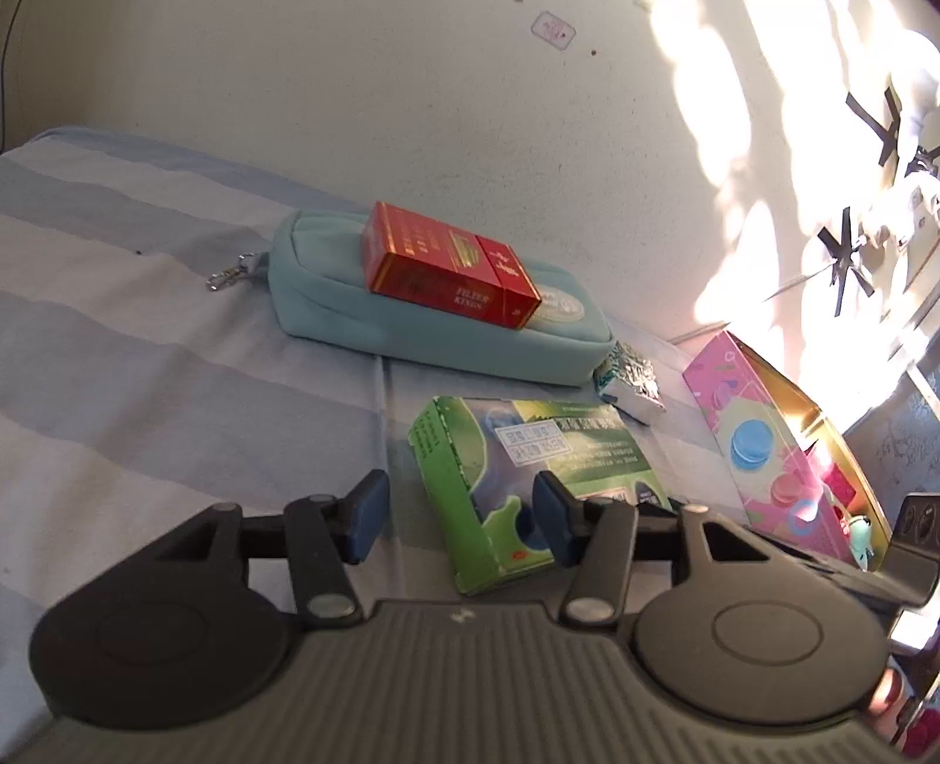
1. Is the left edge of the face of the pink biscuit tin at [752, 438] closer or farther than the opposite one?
farther
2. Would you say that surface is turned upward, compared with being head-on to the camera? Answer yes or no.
yes
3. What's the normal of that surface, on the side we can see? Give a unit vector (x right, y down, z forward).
(-0.89, -0.34, -0.30)
